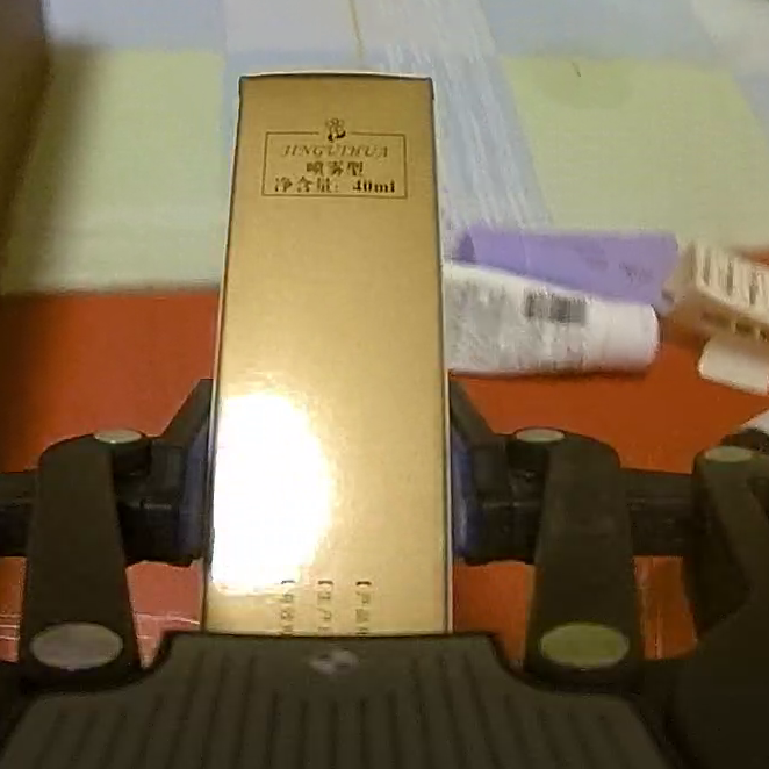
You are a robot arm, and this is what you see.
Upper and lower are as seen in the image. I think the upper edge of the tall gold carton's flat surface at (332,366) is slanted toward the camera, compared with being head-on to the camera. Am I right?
No
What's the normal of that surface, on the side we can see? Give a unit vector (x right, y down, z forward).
x=0.05, y=-0.28, z=-0.96
